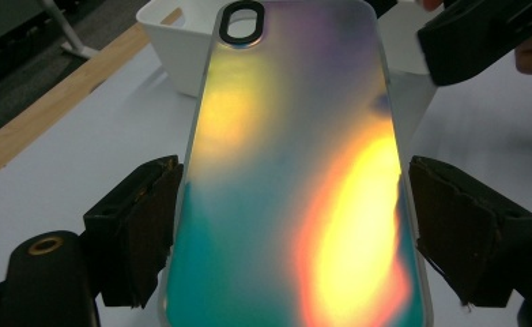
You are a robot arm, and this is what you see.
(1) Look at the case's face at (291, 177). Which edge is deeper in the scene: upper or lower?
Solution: The upper edge.
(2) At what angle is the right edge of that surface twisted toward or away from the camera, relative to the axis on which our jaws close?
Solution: 0 degrees.
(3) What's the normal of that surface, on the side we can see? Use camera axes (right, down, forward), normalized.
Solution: x=0.00, y=-0.44, z=-0.90
